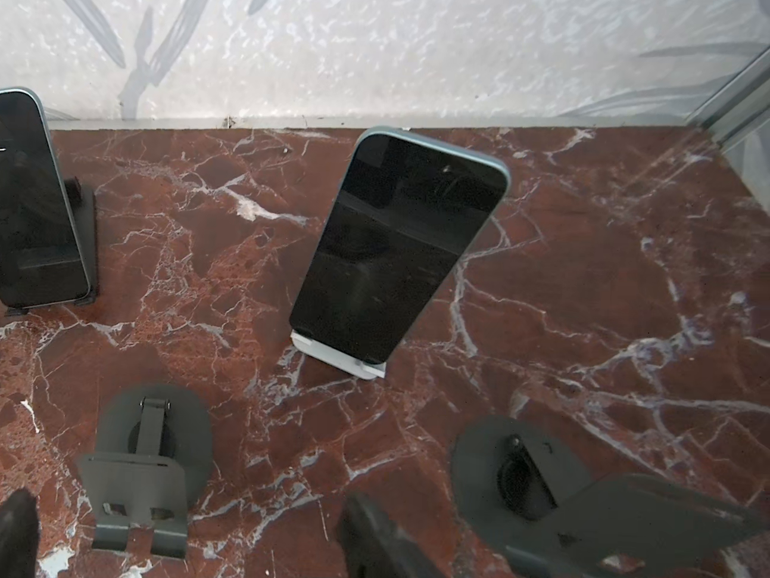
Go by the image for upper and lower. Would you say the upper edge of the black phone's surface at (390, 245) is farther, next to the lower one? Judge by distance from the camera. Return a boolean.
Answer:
false
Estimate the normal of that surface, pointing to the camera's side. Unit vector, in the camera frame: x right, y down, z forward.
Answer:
(-0.10, 0.61, -0.79)
